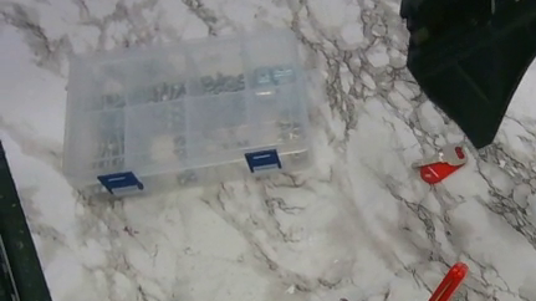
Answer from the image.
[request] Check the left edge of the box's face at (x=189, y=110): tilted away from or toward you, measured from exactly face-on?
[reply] away
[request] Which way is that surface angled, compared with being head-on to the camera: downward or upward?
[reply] up
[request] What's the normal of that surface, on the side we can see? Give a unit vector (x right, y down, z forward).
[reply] (-0.21, -0.67, -0.71)
